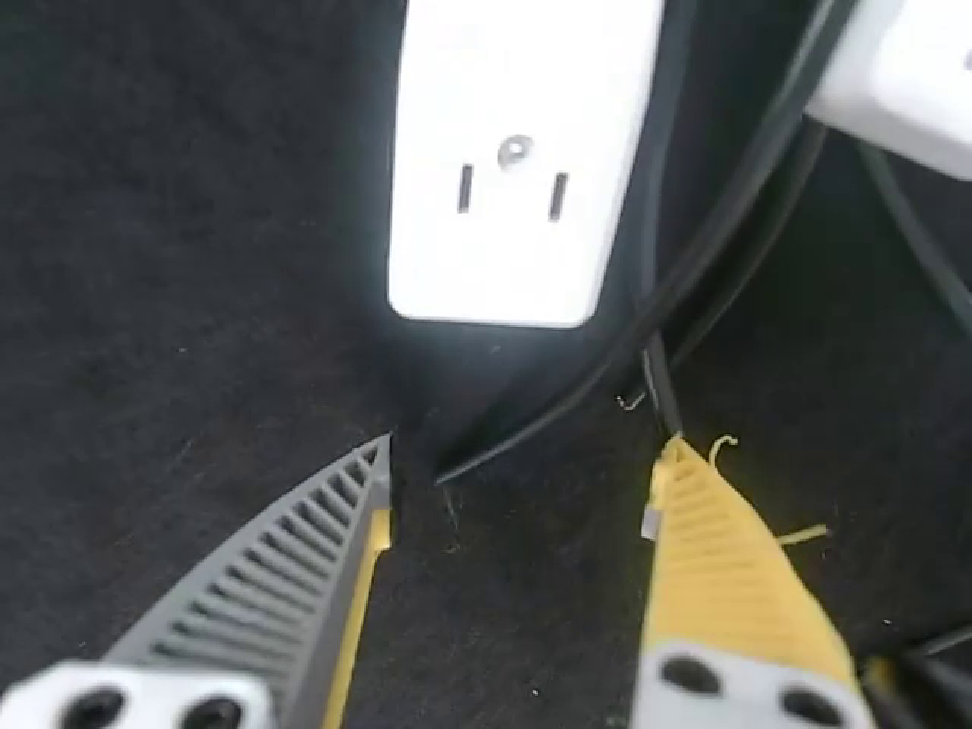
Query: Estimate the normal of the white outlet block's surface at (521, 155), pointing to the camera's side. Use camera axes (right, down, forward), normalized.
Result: x=0.13, y=0.53, z=-0.84
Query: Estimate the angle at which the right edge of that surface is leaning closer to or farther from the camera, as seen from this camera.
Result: 11° farther
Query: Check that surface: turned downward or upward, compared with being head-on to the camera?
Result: Down
